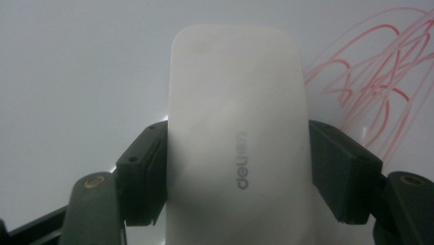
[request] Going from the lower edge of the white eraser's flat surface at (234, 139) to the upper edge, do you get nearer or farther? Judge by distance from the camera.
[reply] Farther.
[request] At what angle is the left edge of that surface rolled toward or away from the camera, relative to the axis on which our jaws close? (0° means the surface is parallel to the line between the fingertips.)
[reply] 2 degrees toward.
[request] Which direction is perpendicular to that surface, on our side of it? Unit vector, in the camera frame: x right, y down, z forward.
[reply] x=0.03, y=-0.22, z=-0.97
